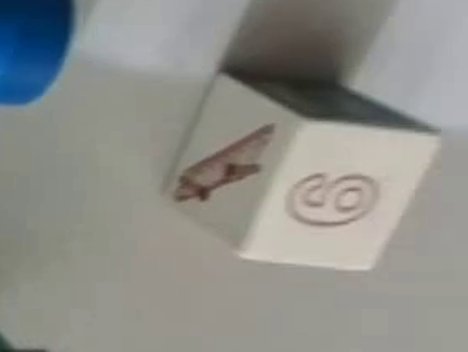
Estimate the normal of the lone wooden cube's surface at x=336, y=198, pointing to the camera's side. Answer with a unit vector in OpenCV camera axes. x=0.50, y=0.42, z=-0.75
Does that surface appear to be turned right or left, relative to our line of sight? right
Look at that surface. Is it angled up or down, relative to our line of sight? down
